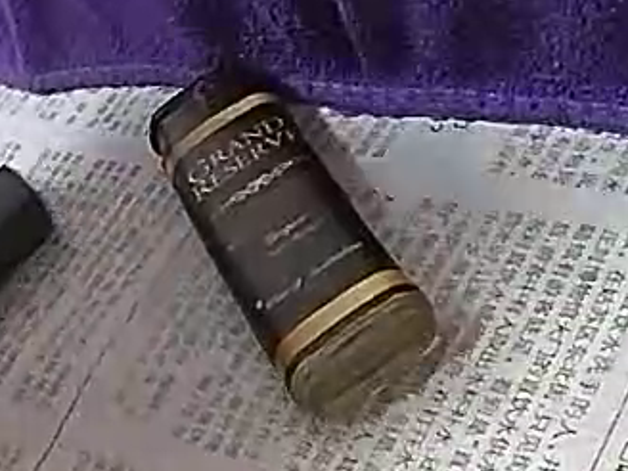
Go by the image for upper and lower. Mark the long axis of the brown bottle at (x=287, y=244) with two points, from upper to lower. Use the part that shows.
(x=195, y=80) and (x=388, y=403)

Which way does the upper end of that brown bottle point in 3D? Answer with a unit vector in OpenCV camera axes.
[-0.36, -0.53, 0.77]

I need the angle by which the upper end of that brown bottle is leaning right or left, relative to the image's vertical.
Left by 31°

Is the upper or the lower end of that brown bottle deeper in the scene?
The upper end

